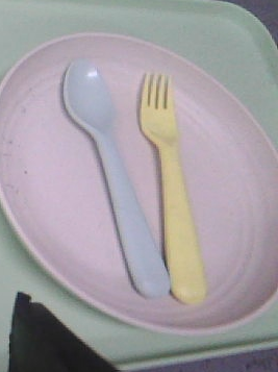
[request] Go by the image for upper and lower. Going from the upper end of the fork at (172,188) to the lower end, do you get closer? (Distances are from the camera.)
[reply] Yes.
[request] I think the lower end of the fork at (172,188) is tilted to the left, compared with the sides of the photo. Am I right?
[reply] No.
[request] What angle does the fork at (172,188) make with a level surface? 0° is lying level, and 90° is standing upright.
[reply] 1°.
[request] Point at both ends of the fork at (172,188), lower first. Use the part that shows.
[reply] (191,303) and (153,72)
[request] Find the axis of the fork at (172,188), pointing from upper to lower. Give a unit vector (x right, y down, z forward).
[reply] x=0.12, y=0.87, z=-0.48
